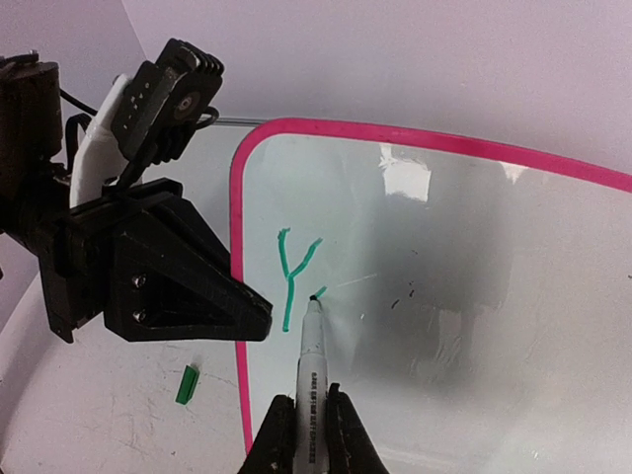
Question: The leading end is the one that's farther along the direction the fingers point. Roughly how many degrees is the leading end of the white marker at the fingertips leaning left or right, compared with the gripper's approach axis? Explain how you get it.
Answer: Ends: upper (x=314, y=296); lower (x=309, y=473)
Axis, lower to upper (right, down, forward): [0.01, -0.42, 0.91]
Fingers: [-0.02, -0.44, 0.90]
Result: 2° right

